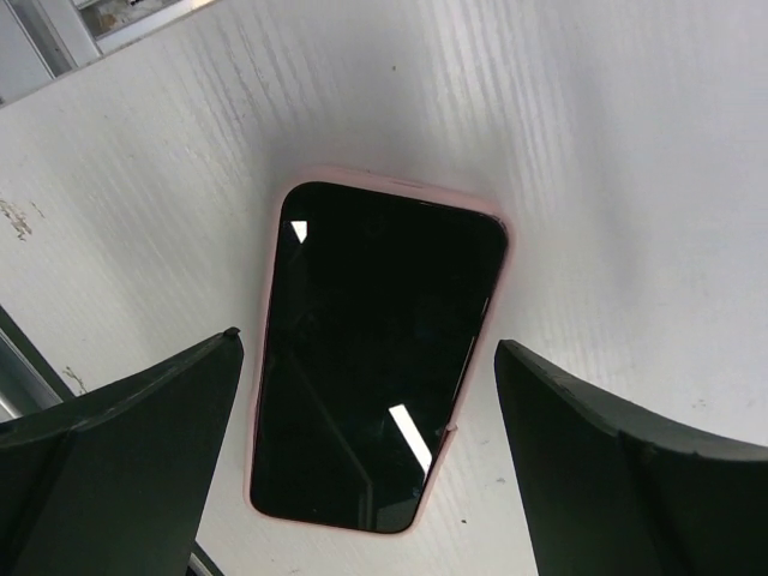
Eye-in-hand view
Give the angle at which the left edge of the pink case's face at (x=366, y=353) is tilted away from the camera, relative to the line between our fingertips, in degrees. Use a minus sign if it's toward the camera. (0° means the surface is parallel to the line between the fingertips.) 0
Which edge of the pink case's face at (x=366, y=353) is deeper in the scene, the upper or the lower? The lower edge.
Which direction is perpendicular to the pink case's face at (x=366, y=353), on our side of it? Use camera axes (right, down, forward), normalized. (-0.01, 0.40, -0.91)
